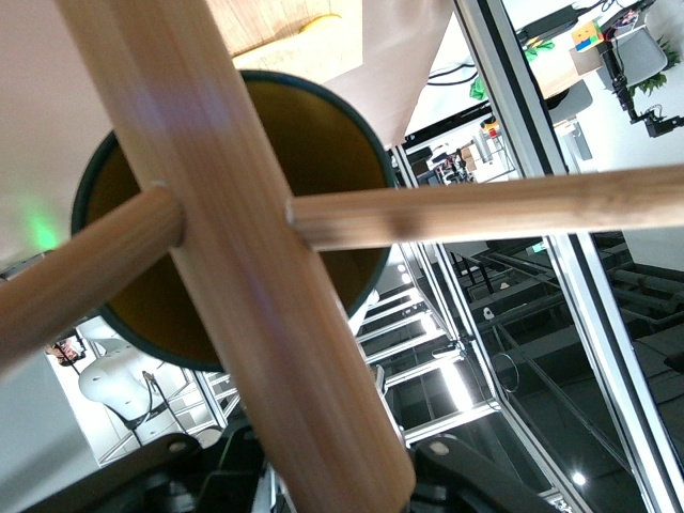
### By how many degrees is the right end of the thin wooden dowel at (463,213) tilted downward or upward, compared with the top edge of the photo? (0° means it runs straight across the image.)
5° upward

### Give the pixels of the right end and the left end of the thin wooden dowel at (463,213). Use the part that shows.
(683,196) and (290,227)

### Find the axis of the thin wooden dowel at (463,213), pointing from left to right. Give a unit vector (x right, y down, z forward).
x=0.99, y=-0.07, z=-0.13

